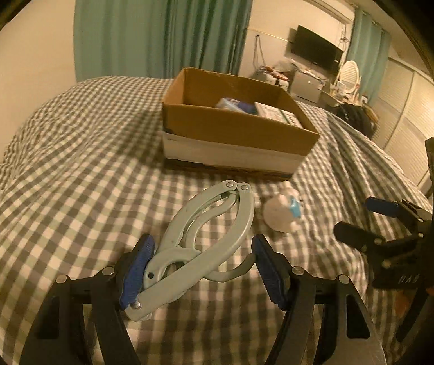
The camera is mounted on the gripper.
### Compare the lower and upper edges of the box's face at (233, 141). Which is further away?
the lower edge

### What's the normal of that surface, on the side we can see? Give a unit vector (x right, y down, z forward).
[0.06, 0.75, -0.66]

